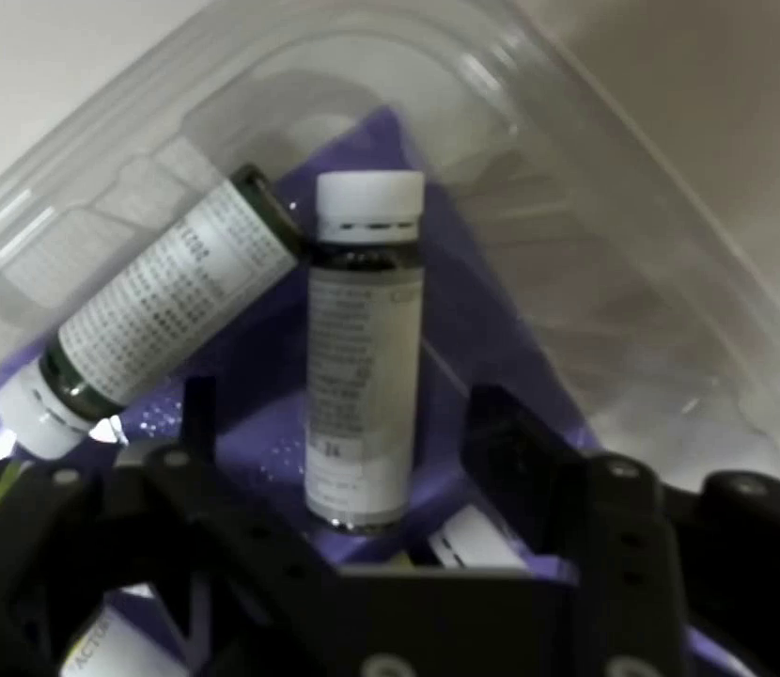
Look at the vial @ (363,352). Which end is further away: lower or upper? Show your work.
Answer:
Ends: upper (367,171); lower (359,533)
Axis, lower to upper (right, down, forward): [0.03, -0.97, -0.23]
Result: Lower
